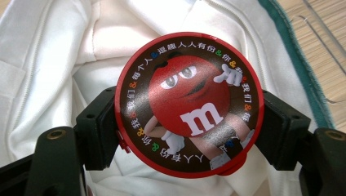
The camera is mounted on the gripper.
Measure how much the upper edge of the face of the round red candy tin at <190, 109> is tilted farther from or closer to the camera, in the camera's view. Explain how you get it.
Normal (right, down, forward): (0.00, -0.19, -0.98)
Result: Farther from the camera by 8°

